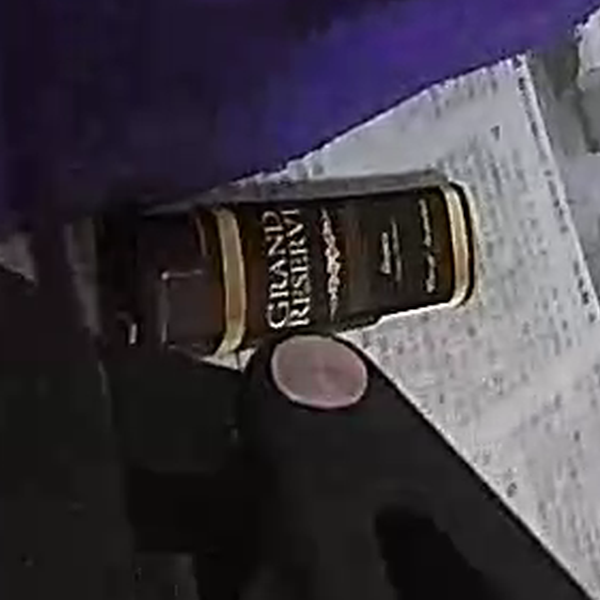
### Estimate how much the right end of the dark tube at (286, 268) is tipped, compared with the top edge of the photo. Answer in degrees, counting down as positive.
-8

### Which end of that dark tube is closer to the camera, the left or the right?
The left end.

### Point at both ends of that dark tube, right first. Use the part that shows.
(473, 239) and (97, 288)

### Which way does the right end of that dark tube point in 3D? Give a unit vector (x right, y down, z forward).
x=0.71, y=-0.07, z=0.70

